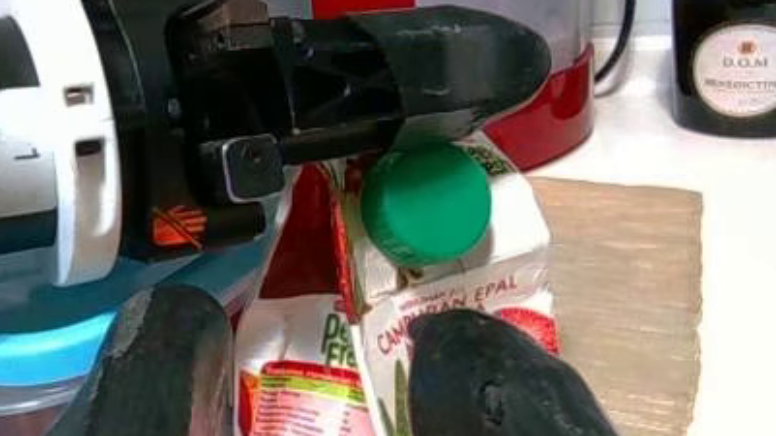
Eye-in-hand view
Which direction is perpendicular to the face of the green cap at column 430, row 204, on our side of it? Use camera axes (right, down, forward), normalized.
[0.47, -0.12, -0.87]

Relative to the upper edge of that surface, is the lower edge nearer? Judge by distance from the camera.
Yes.

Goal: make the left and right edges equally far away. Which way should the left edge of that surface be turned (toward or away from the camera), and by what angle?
Turn it 31 degrees away from the camera.

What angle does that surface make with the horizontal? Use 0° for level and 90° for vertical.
67 degrees.

